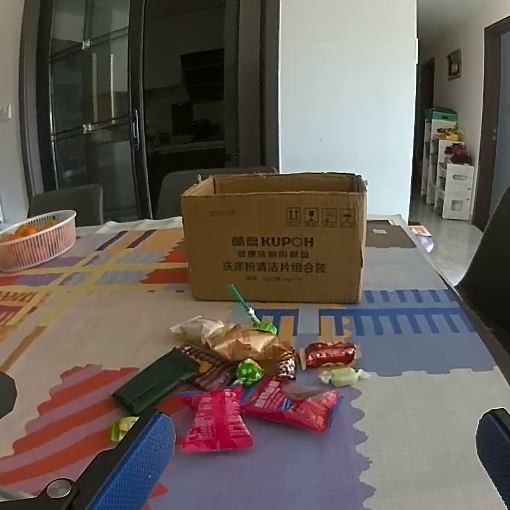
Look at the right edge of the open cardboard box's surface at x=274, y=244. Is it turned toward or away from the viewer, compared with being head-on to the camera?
Toward the viewer.
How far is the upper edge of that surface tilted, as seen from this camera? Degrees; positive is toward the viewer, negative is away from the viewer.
22
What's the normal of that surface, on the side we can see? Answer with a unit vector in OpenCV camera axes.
[-0.20, 0.39, -0.90]
